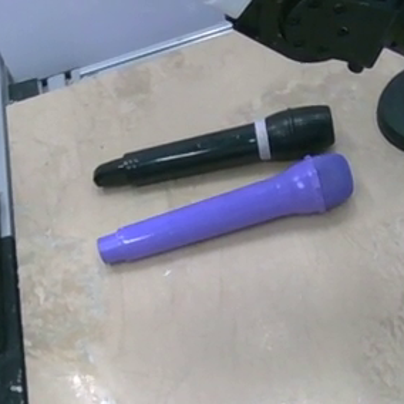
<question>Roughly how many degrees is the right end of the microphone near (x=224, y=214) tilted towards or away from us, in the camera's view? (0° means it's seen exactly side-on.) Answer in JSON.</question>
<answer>{"direction": "towards", "degrees": 5}</answer>
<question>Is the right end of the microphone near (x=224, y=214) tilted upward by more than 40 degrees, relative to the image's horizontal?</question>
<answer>No.</answer>
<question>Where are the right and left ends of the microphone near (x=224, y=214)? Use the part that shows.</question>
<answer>(x=351, y=174) and (x=100, y=253)</answer>
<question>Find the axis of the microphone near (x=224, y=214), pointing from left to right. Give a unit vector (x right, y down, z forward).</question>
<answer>[0.95, -0.30, -0.12]</answer>
